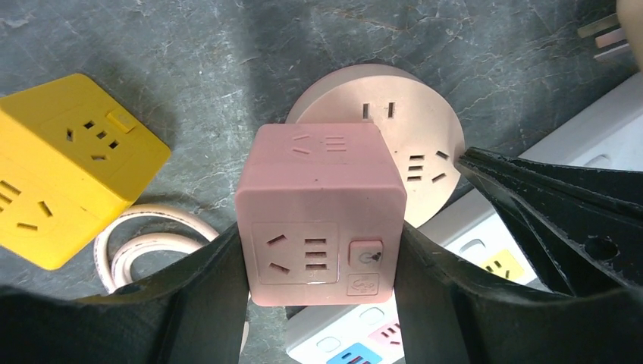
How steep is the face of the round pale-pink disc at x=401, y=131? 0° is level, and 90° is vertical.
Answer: 1°
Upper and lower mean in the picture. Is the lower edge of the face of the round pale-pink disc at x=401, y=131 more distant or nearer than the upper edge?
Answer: More distant
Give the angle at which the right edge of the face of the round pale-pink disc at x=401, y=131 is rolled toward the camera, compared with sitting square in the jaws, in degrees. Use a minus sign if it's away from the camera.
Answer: -4
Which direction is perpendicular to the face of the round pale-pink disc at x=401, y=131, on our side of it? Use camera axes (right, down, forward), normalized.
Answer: (0.06, 0.48, -0.88)
